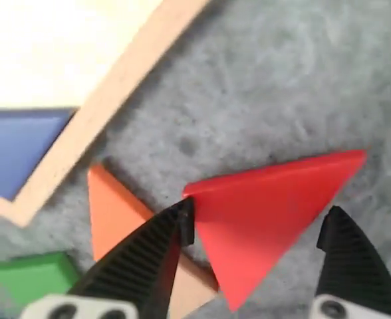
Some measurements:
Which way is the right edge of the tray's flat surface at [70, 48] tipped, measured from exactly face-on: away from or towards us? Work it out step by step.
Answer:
Normal (right, down, forward): [-0.13, 0.46, -0.88]
Result: towards
